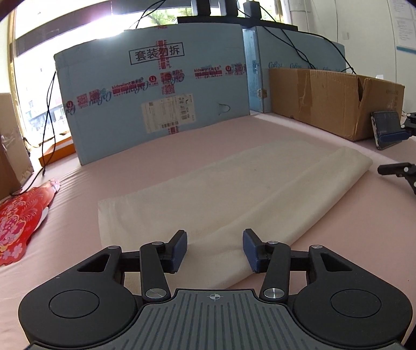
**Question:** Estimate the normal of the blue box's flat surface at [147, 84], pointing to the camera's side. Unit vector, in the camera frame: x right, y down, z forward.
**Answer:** x=0.44, y=0.36, z=-0.83

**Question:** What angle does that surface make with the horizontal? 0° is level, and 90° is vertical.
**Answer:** 89 degrees

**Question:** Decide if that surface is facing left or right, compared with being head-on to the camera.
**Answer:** right

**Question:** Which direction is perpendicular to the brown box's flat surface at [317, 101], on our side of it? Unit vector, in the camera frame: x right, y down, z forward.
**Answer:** x=-0.93, y=0.32, z=-0.19

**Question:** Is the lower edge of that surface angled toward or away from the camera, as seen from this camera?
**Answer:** away

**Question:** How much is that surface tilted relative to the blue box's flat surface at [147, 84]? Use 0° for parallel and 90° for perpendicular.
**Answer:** 82 degrees

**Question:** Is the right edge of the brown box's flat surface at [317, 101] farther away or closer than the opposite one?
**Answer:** closer

